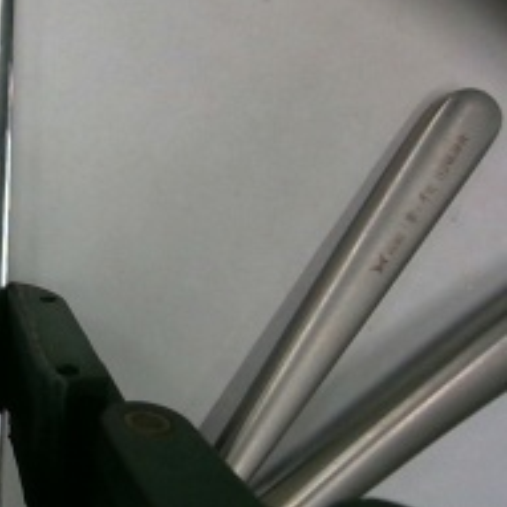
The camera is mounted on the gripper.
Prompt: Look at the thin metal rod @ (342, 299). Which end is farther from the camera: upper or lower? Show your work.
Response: Ends: lower (231, 469); upper (479, 93)
Axis, upper to lower (right, down, forward): x=-0.47, y=0.85, z=-0.23
Result: the upper end

